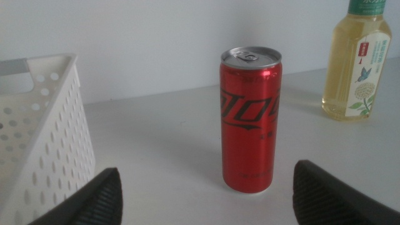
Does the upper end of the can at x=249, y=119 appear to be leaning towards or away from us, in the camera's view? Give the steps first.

Ends: upper x=249, y=46; lower x=249, y=193
Axis, lower to upper (right, down, forward): x=-0.10, y=-0.83, z=-0.55
Result: Towards.

